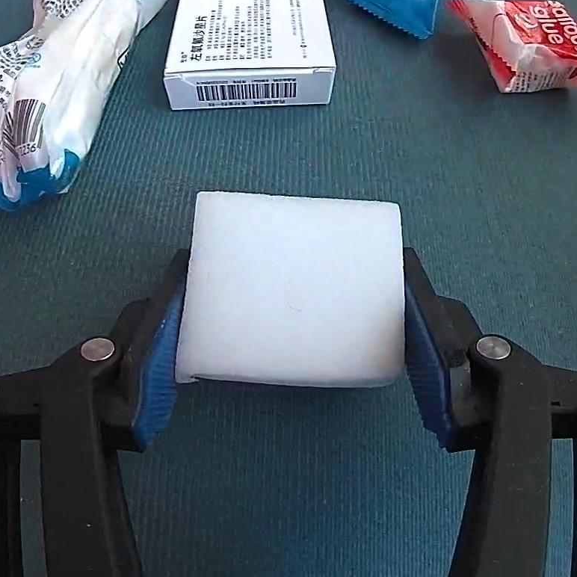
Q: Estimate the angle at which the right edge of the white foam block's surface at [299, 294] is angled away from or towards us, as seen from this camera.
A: Away by 3°
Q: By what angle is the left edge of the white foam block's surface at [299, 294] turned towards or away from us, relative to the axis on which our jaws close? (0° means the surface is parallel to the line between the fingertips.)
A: Towards by 2°
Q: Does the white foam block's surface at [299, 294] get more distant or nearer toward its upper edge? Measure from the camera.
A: More distant
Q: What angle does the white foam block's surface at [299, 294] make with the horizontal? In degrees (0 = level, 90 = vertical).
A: 5°
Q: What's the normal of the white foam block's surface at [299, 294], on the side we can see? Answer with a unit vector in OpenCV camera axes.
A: (0.03, -0.28, -0.96)
